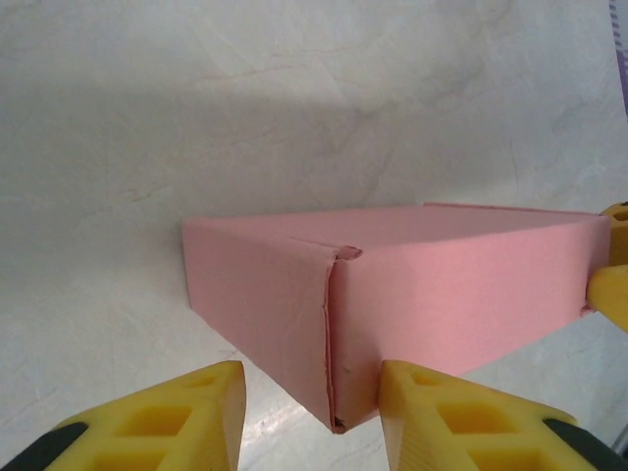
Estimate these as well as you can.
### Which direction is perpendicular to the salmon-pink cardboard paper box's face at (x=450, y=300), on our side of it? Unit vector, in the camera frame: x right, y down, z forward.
x=0.57, y=0.12, z=-0.81

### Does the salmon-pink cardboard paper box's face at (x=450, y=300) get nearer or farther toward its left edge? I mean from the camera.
nearer

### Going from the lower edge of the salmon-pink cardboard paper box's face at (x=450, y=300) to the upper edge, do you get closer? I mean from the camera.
yep

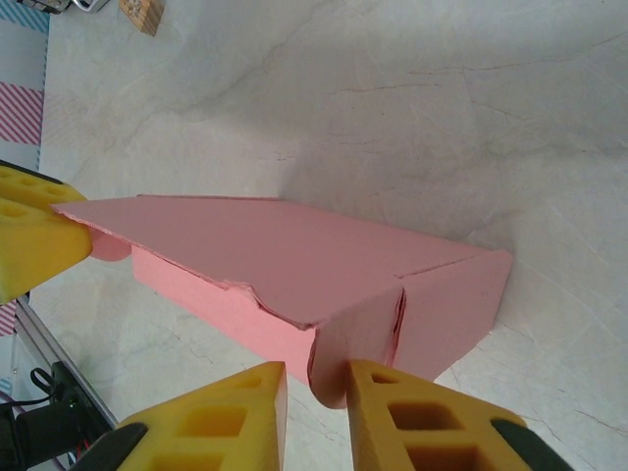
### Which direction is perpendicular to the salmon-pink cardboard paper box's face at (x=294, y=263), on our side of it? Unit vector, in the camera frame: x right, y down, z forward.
x=0.11, y=-0.97, z=-0.21

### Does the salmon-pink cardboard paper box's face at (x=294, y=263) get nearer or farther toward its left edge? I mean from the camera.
nearer

